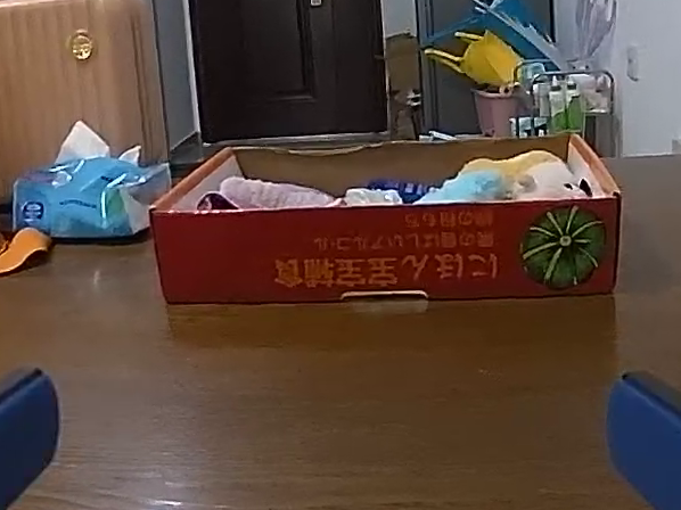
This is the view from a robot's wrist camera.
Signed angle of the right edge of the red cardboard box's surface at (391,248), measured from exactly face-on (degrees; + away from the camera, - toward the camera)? -4
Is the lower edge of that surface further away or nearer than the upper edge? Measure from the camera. further away
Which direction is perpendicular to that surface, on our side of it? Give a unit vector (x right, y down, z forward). x=-0.13, y=0.35, z=-0.93
